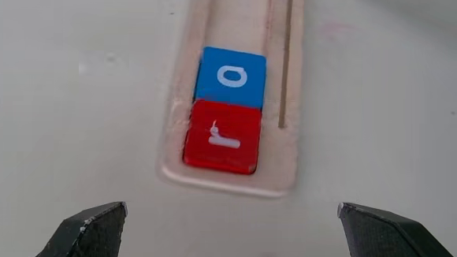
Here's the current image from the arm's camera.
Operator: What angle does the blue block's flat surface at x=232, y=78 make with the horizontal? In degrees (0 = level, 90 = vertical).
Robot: 2°.
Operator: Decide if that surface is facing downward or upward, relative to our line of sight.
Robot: Up.
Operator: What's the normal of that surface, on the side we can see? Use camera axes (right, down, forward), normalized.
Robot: (0.12, -0.50, -0.85)
